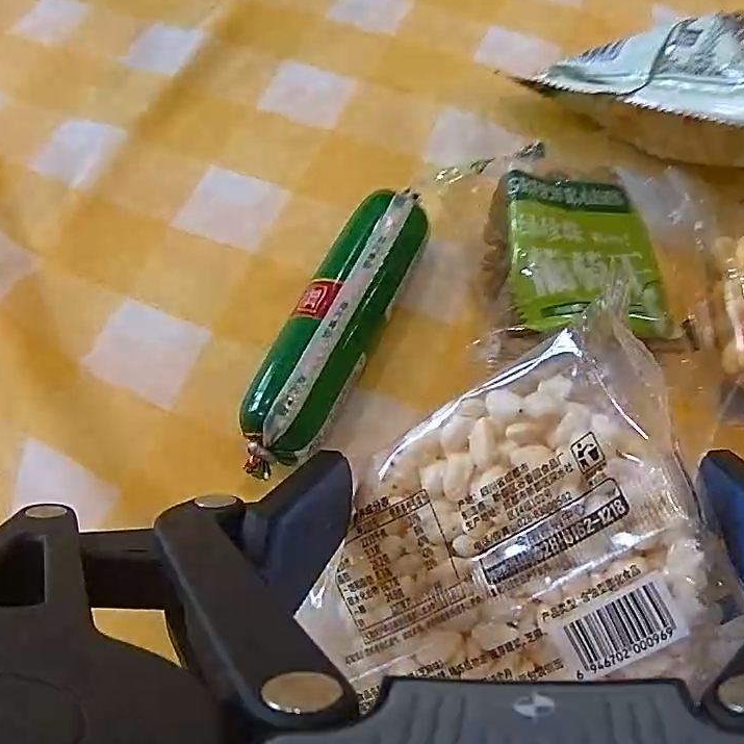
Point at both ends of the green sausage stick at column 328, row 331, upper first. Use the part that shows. column 408, row 189 and column 253, row 475
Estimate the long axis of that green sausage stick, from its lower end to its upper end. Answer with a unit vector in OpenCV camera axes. (0.42, -0.83, 0.36)
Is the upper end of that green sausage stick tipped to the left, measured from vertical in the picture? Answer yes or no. no
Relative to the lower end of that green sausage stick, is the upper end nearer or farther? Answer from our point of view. farther
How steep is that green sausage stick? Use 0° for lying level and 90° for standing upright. 4 degrees
